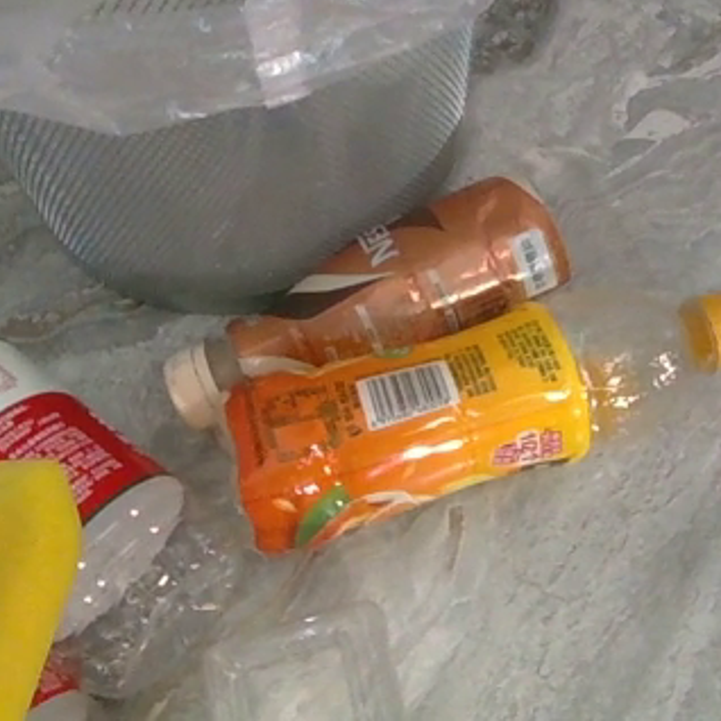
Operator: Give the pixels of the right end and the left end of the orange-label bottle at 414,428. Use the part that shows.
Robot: 579,371 and 238,489
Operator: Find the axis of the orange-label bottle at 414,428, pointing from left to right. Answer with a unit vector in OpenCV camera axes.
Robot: x=0.95, y=-0.29, z=0.08
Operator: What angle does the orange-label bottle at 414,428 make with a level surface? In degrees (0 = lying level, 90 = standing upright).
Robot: 1 deg
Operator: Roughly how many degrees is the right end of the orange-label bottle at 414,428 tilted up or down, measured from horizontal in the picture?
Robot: Up by 19 deg
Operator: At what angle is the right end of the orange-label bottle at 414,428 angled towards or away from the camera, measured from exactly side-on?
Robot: Away from the camera by 7 deg
